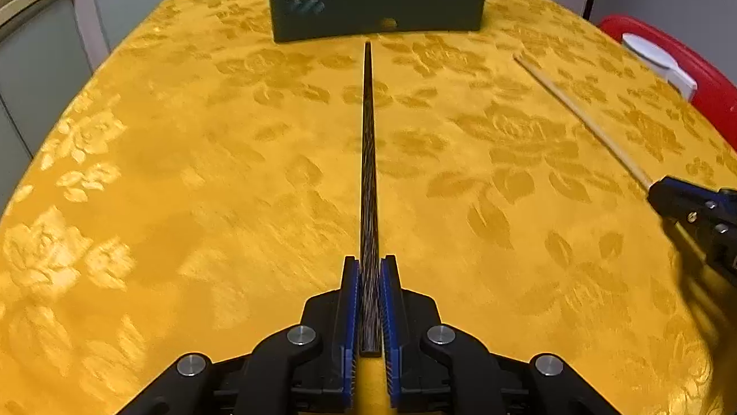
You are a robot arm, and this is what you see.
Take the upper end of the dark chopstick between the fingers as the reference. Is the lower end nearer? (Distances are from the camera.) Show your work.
Ends: lower (369, 357); upper (367, 42)
Axis, upper to lower (right, down, forward): (0.00, 0.75, -0.66)
Result: Yes

